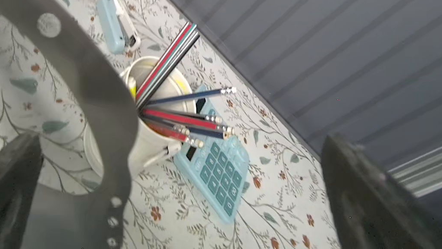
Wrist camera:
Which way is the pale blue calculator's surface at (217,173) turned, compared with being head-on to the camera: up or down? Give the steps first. Normal (right, down, forward): [0.71, -0.33, -0.62]
Result: Up.
